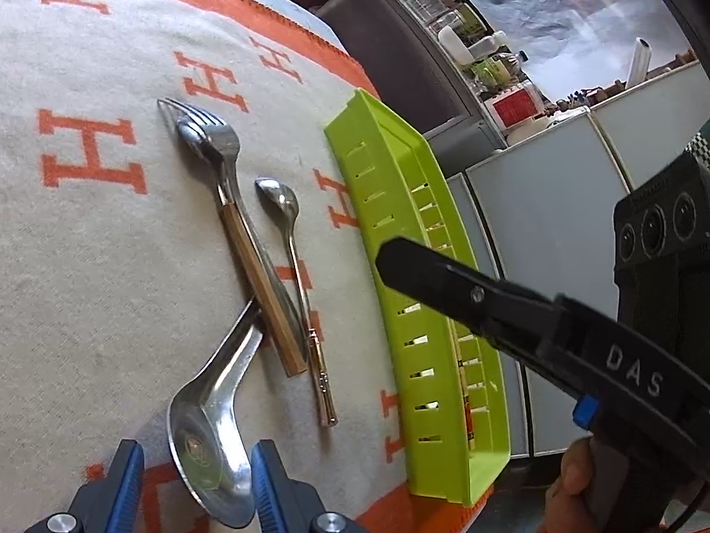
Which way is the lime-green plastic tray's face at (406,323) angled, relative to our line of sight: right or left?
left
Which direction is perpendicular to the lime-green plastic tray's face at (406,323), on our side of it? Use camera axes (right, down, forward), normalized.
x=-0.66, y=-0.07, z=-0.75
